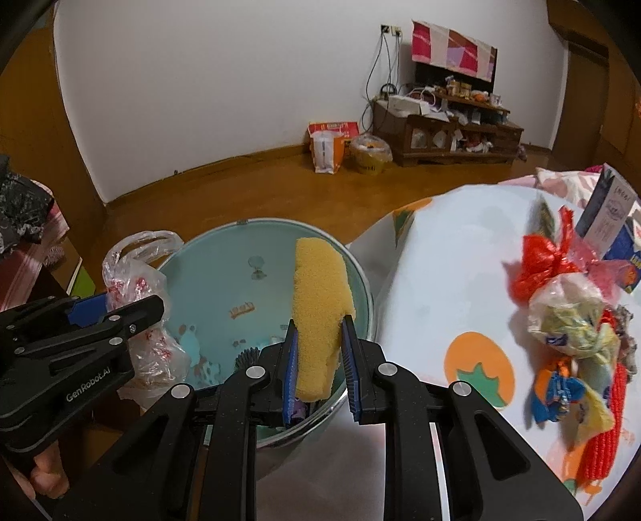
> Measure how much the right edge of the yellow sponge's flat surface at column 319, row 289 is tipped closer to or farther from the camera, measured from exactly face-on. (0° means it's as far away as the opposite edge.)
farther by 3 degrees
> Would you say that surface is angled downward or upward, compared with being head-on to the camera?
up
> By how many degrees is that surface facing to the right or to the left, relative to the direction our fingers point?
right by 3 degrees
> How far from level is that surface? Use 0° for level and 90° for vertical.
14 degrees
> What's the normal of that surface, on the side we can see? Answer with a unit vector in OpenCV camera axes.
x=0.06, y=-0.50, z=-0.86
